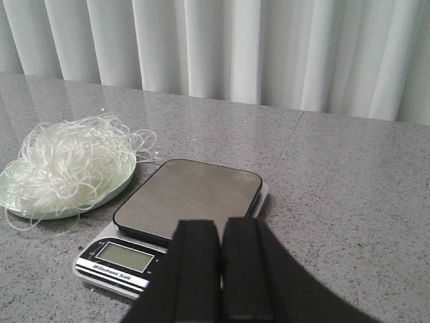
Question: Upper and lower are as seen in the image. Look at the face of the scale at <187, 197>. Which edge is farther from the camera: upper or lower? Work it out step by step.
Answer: Normal (right, down, forward): x=-0.02, y=-0.84, z=-0.54
Result: Upper.

